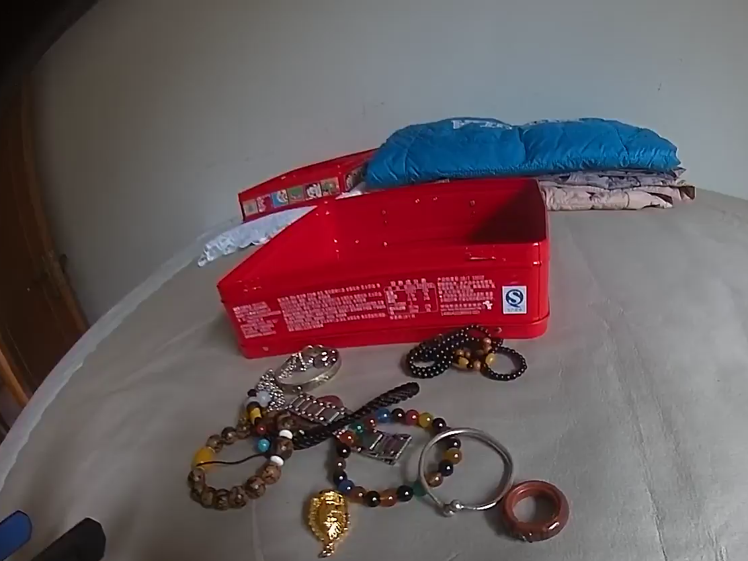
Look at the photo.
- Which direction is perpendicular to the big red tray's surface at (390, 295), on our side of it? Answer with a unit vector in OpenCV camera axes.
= (-0.28, 0.41, -0.87)
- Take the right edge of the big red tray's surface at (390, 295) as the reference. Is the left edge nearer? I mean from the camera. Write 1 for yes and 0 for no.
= 0
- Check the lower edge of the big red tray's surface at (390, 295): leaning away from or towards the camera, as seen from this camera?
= Away
